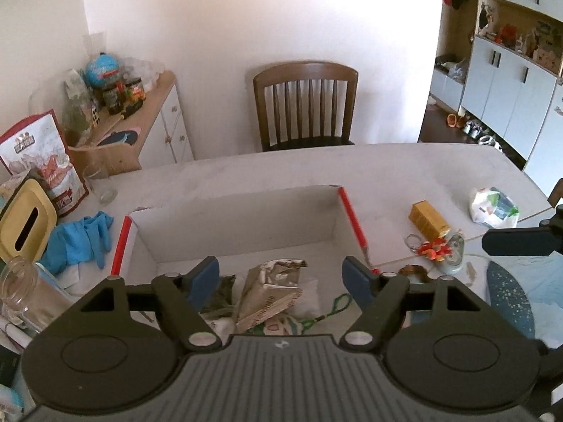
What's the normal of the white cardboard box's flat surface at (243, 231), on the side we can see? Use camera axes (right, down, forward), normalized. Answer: (0.15, 0.66, -0.74)
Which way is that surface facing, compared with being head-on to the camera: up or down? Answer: Down
